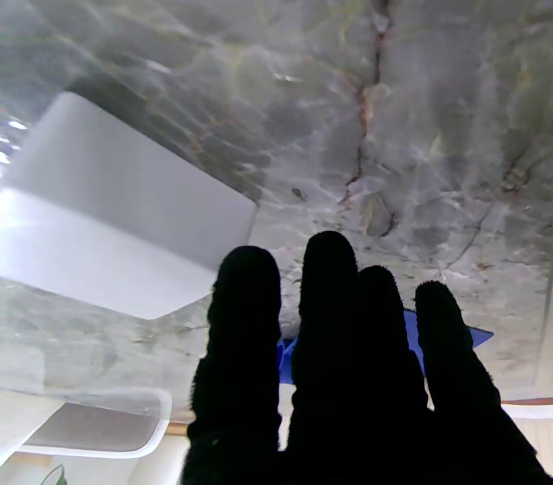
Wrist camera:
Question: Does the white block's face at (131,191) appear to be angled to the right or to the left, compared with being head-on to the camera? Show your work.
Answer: Normal (right, down, forward): [0.57, -0.23, -0.79]
Result: right

